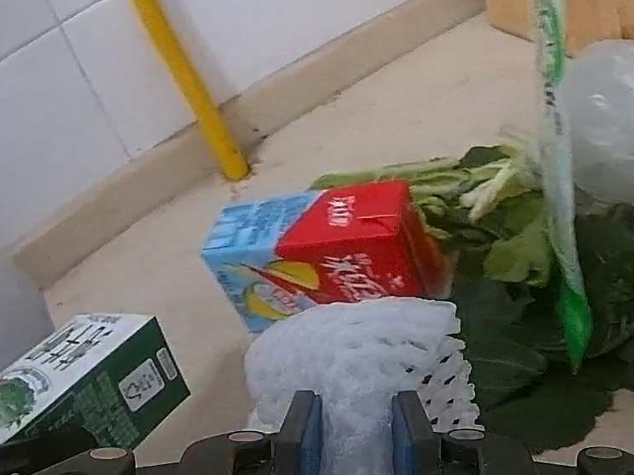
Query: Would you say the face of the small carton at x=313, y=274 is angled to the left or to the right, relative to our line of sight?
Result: Left.
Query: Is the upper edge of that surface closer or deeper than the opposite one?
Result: Closer.
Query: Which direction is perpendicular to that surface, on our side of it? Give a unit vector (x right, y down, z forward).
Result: (-0.22, 0.68, -0.70)
